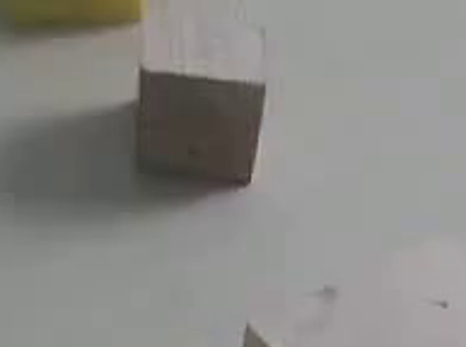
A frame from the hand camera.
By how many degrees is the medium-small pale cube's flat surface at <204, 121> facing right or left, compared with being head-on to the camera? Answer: 2° left.
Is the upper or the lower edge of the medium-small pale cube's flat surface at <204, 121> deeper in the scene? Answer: Lower.
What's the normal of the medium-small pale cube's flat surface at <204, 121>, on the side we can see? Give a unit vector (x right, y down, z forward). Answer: (-0.02, 0.60, -0.80)
